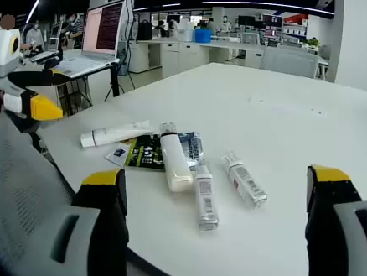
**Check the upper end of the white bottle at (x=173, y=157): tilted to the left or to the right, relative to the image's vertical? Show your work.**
Ends: upper (x=166, y=123); lower (x=182, y=191)
Result: to the left

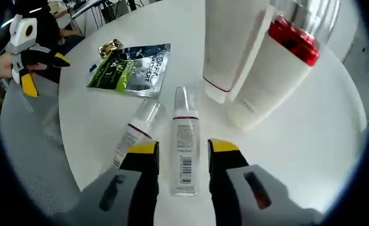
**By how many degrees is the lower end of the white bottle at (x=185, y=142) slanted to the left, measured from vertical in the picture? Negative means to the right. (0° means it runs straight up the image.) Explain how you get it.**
Ends: lower (x=185, y=195); upper (x=185, y=87)
Result: 0

